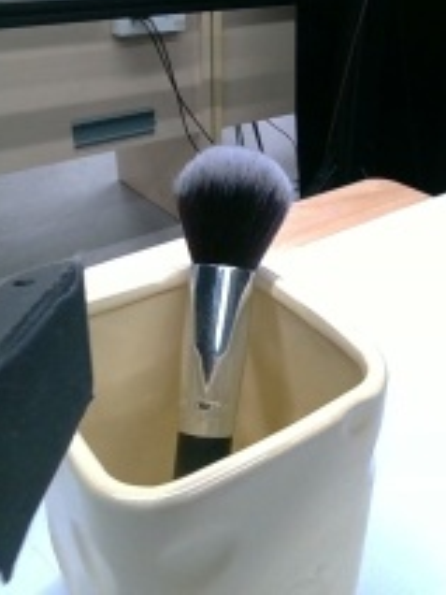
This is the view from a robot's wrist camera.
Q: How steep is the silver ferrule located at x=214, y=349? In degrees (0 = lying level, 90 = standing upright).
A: 59 degrees
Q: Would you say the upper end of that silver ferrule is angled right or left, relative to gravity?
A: right
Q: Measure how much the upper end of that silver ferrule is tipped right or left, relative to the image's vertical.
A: right by 7 degrees
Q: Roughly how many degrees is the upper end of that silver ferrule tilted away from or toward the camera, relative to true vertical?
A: away by 29 degrees
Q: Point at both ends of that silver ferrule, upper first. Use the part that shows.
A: x=224, y=266 and x=204, y=436
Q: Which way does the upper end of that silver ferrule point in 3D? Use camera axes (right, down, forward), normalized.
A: x=0.12, y=-0.99, z=-0.06
